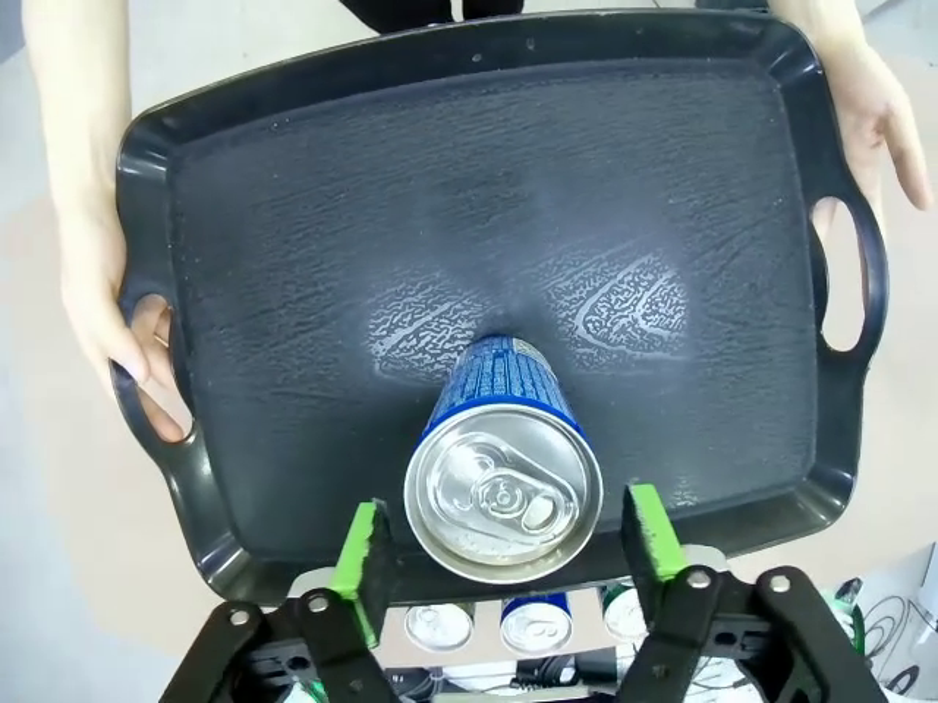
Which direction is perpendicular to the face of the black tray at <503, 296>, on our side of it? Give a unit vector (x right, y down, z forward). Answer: [-0.06, 0.21, -0.98]
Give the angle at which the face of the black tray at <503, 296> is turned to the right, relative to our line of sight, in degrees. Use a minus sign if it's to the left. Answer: 0
